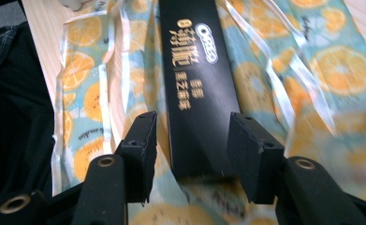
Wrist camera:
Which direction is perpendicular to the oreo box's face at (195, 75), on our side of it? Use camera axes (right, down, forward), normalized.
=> [-0.03, -0.36, -0.93]
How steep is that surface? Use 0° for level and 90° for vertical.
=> 3°
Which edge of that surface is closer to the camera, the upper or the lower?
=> The lower edge
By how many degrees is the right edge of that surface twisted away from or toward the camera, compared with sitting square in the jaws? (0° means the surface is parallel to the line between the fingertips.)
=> 5° toward the camera
